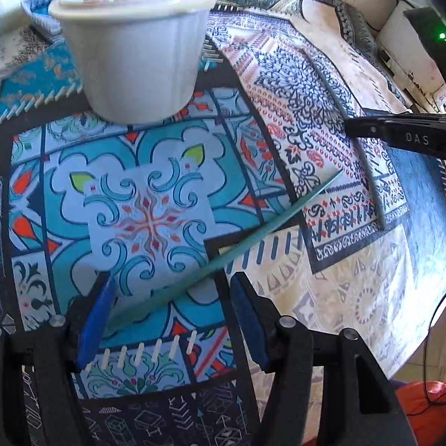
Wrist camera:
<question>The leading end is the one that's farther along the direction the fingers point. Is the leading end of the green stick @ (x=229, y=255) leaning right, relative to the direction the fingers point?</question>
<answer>yes</answer>
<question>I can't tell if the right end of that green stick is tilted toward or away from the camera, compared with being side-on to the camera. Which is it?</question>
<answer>away</answer>
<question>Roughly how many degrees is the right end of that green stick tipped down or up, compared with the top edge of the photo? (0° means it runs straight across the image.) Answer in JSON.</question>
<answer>{"direction": "up", "degrees": 34}</answer>
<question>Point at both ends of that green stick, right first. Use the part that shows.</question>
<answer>(x=341, y=170) and (x=106, y=327)</answer>
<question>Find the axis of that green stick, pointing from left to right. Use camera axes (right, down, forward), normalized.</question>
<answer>[0.80, -0.50, 0.34]</answer>
